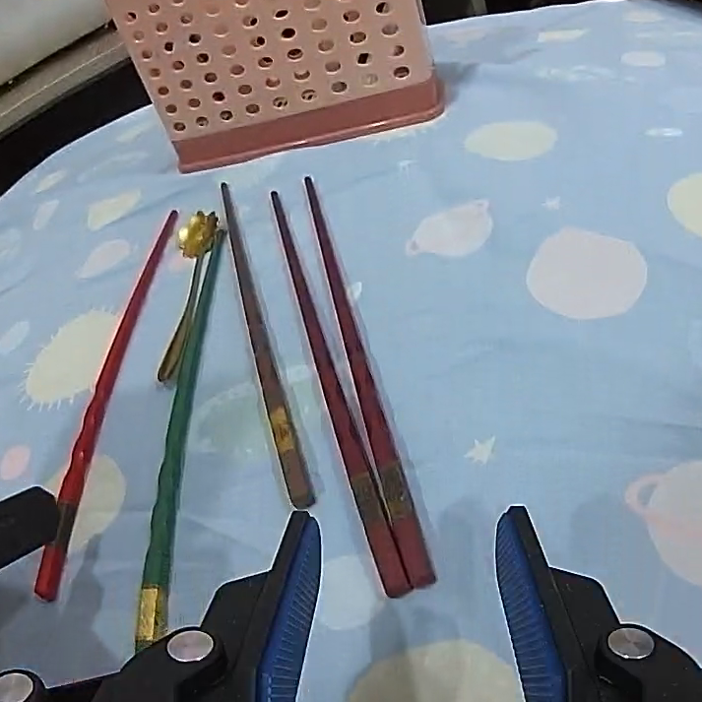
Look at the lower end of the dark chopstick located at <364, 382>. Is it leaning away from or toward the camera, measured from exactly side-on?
toward the camera
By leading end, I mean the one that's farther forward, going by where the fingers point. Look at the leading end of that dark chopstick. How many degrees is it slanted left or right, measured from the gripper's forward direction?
16° left
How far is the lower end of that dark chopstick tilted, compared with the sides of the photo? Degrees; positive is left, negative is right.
-16
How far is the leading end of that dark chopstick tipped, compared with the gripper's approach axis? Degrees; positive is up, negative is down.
31
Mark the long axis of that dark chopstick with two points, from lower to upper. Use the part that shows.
<424, 587> and <307, 176>
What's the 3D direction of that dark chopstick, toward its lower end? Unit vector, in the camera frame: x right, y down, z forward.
[0.18, 0.66, -0.73]
